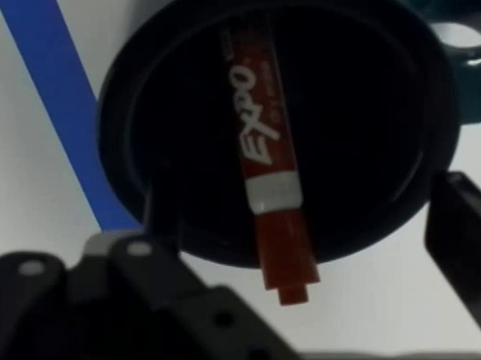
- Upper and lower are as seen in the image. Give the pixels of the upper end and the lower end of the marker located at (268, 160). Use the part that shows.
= (245, 20) and (292, 305)
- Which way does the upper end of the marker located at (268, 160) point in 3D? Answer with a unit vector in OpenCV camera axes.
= [-0.15, -0.98, 0.09]
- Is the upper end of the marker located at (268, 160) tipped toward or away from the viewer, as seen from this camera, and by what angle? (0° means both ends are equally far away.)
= 6 deg away
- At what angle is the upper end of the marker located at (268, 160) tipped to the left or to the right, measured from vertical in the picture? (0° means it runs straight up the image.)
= 9 deg left
